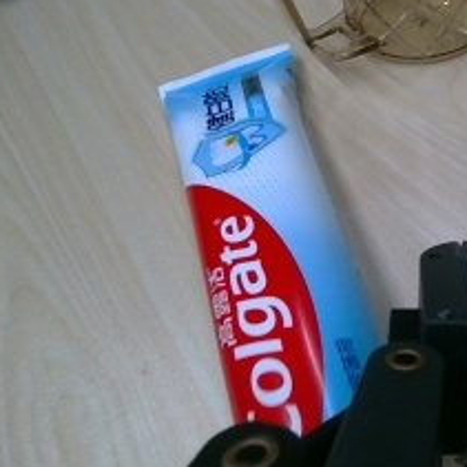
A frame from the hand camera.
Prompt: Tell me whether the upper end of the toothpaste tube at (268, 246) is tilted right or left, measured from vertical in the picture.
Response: Left.

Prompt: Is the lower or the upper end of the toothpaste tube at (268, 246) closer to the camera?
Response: Lower.

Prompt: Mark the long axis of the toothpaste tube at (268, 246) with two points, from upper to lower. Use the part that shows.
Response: (211, 54) and (322, 427)

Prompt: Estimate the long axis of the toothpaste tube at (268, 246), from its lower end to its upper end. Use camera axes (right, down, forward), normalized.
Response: [-0.17, -0.73, 0.66]

